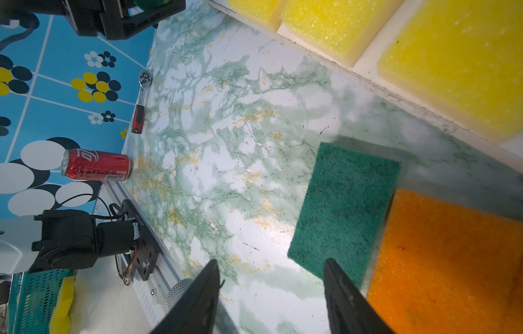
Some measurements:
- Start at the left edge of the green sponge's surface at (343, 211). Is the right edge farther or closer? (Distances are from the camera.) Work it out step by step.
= Normal (right, down, forward): (-0.60, -0.10, -0.79)
Result: Closer
